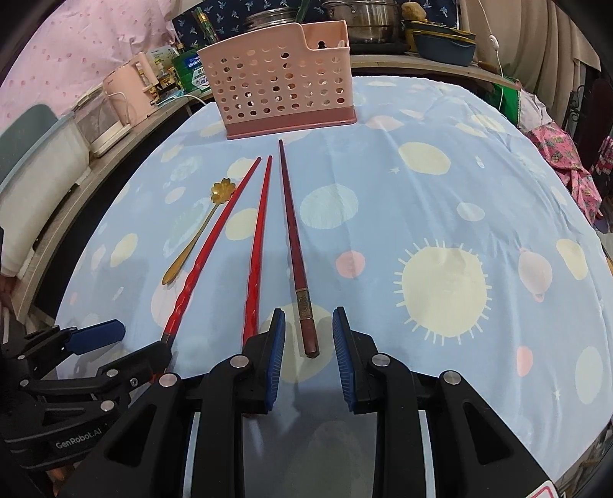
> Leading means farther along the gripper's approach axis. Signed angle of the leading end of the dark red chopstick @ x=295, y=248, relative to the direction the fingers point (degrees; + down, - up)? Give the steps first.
Ends: upper x=280, y=139; lower x=312, y=358
Axis, lower to upper (right, down, forward): [-0.14, -0.78, 0.61]
Fingers: [0.00, -0.22, 0.98]
Result: -39
